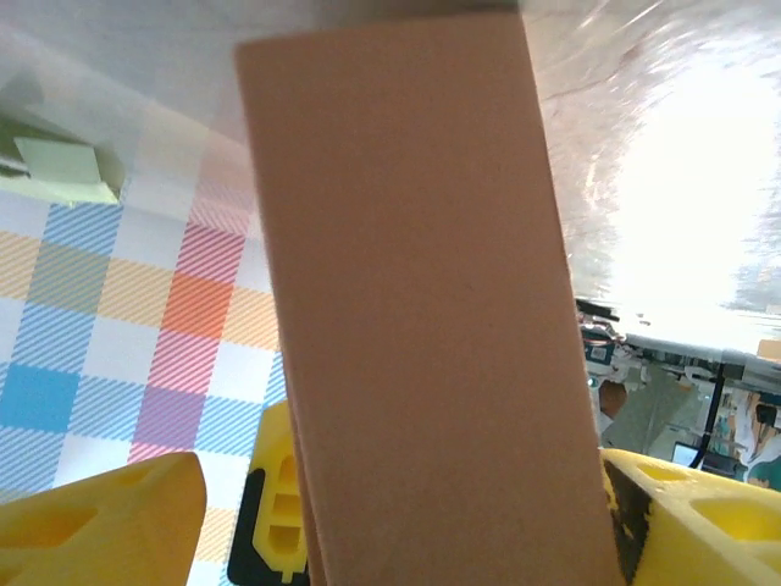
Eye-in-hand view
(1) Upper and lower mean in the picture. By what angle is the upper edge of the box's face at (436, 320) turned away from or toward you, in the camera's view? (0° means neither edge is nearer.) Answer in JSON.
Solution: {"direction": "toward", "degrees": 4}
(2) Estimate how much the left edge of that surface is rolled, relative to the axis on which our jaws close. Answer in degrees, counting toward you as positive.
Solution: 1
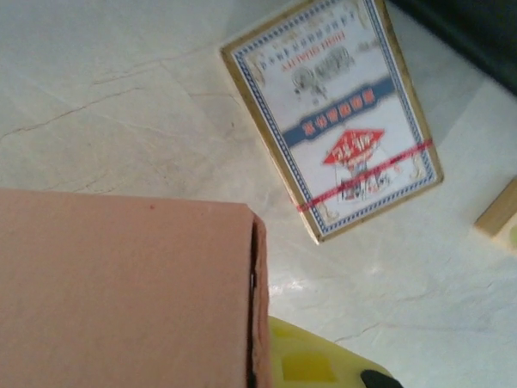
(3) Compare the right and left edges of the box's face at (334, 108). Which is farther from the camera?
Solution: Right
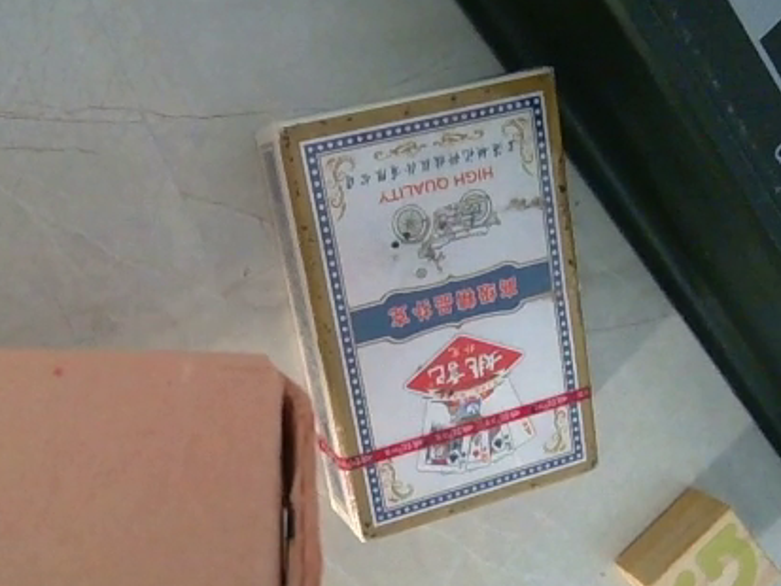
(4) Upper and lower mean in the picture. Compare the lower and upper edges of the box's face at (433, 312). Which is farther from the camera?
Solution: Lower
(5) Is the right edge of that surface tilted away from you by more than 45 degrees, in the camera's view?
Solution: No
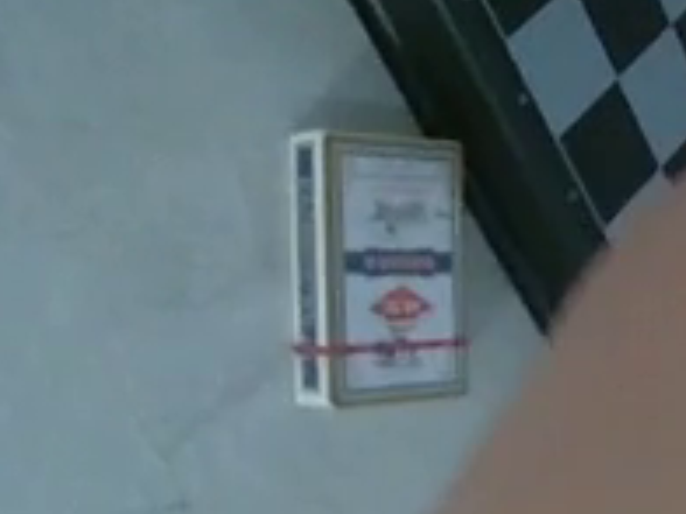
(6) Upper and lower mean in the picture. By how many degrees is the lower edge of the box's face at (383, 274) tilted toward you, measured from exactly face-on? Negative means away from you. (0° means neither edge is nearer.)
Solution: 1
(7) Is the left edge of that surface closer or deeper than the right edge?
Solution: Closer
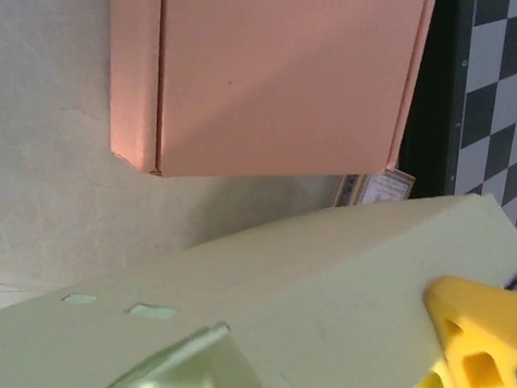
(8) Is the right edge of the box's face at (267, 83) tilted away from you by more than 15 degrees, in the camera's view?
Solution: Yes
